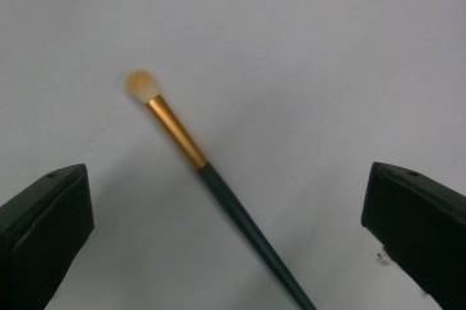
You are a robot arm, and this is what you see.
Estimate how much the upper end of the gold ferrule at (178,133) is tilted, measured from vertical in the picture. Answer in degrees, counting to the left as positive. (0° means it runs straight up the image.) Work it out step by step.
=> Ends: upper (152,98); lower (203,166)
Result: 37
